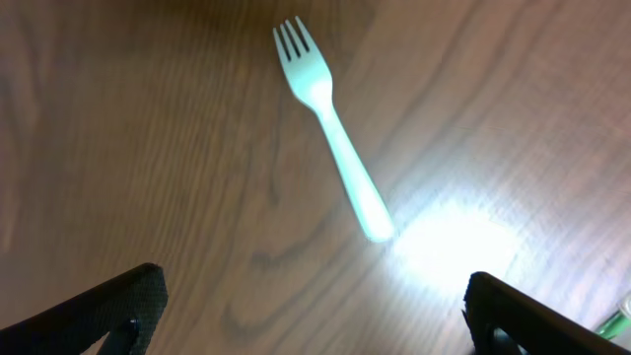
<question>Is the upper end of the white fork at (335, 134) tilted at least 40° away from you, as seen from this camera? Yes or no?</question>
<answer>No</answer>
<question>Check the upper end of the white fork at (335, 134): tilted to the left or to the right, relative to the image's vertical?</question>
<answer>Left</answer>
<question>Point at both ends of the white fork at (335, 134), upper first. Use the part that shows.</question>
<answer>(283, 22) and (384, 240)</answer>
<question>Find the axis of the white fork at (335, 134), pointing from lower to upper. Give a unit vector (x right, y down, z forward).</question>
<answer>(-0.43, -0.83, -0.37)</answer>
